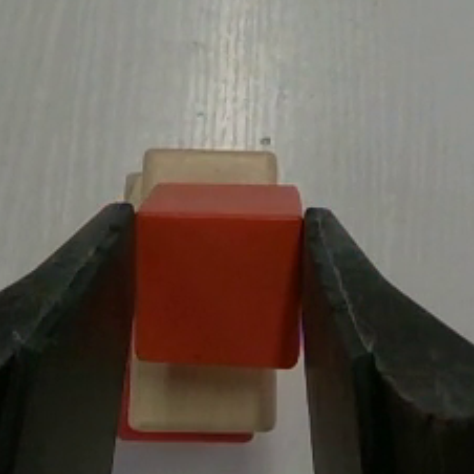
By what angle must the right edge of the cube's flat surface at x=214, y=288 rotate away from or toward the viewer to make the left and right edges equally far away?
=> turn it 4 deg away from the viewer
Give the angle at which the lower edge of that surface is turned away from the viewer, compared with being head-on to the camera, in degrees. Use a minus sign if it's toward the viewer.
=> 20
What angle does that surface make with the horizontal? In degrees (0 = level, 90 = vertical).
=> 28 deg
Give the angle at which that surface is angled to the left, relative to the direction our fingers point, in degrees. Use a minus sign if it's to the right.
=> 1
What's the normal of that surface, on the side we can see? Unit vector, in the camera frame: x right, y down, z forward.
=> [-0.03, 0.28, -0.96]
